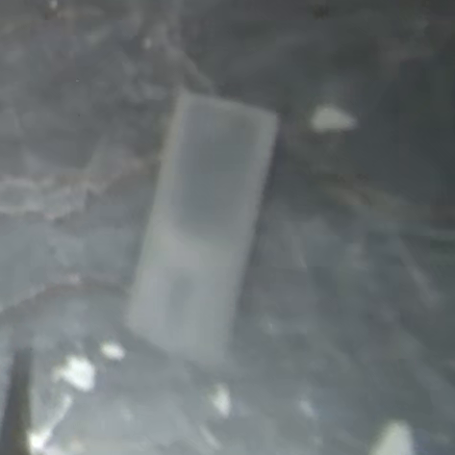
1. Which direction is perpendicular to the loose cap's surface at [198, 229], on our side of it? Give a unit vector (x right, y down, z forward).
x=-0.09, y=0.21, z=-0.97
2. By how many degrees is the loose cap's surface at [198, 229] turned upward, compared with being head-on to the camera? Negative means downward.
-13
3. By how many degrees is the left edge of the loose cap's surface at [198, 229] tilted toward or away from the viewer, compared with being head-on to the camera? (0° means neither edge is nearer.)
6 degrees away
